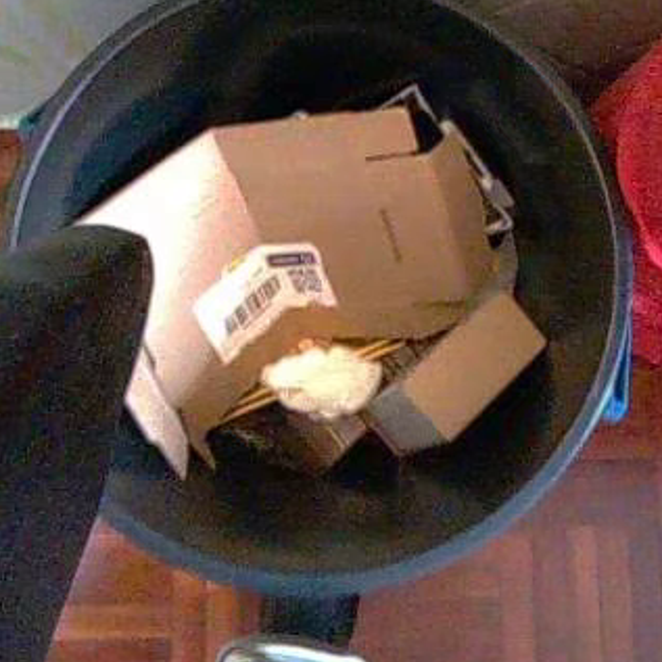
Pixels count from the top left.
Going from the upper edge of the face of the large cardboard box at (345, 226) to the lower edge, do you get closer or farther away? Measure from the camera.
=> Farther away
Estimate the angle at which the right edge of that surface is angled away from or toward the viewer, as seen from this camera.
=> Toward the viewer by 23 deg
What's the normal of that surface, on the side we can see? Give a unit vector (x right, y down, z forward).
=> (-0.34, 0.61, -0.72)
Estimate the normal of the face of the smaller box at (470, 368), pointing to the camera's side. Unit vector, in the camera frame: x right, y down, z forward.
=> (0.04, -0.01, -1.00)
